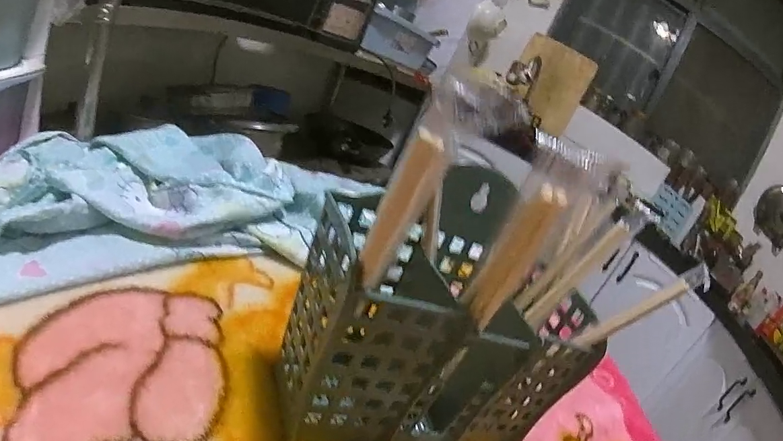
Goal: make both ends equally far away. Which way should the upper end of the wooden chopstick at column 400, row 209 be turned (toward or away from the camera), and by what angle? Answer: turn it 45° away from the camera
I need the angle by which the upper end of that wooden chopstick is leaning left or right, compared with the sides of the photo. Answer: 26° right
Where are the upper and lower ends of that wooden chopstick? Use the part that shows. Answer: column 438, row 134 and column 363, row 286
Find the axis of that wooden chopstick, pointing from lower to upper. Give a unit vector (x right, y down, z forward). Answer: (0.31, -0.65, -0.70)
